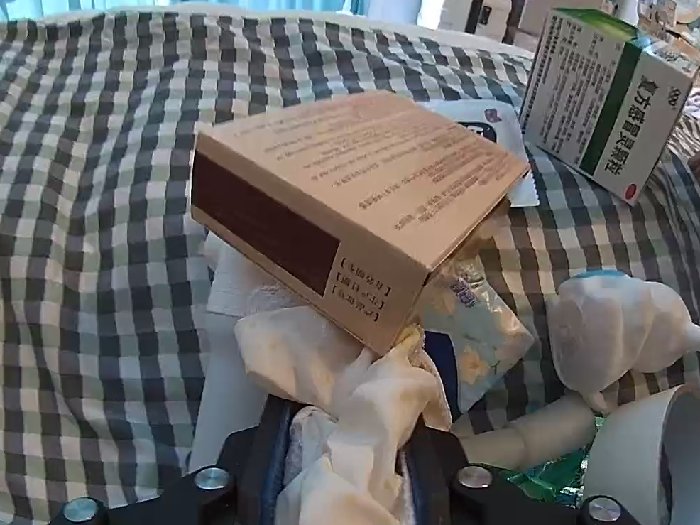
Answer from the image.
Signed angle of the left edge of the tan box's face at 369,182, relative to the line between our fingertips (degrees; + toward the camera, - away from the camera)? 13
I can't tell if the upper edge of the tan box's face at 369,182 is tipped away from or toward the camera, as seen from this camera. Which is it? Away
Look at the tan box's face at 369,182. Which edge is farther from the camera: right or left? Right
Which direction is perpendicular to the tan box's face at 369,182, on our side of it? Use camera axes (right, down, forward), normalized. [0.26, -0.75, -0.61]
